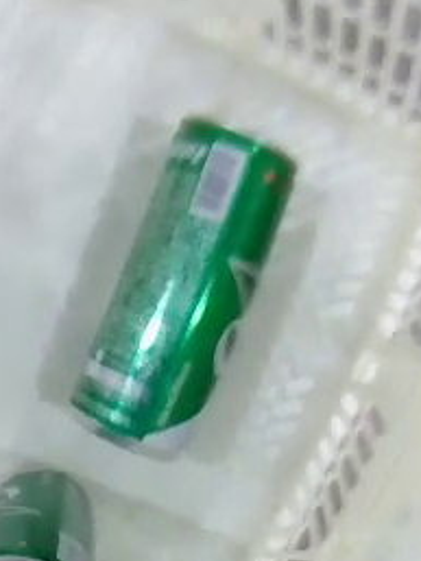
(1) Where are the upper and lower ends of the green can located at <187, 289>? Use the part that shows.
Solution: <246, 135> and <124, 441>
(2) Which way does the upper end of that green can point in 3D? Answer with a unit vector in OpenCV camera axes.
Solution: [0.38, -0.92, 0.04]
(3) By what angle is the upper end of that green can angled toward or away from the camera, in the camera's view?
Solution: 1° away
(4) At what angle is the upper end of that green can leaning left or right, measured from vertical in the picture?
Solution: 22° right
